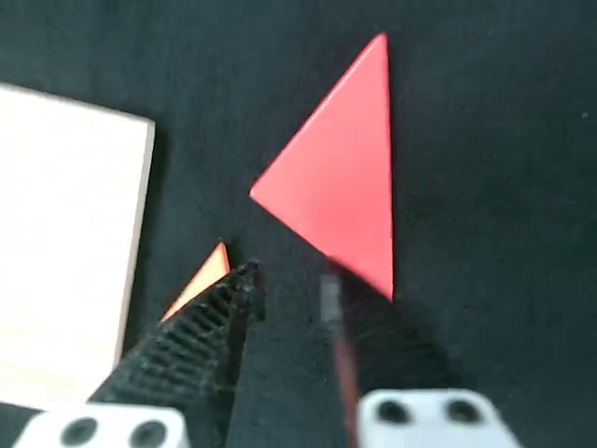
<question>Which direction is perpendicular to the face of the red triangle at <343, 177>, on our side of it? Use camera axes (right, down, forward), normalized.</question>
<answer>(0.02, 0.29, -0.96)</answer>
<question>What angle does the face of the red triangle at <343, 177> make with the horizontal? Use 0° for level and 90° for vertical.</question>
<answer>1°.</answer>
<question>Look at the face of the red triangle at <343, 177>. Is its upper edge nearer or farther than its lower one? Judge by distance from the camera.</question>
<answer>Nearer.</answer>
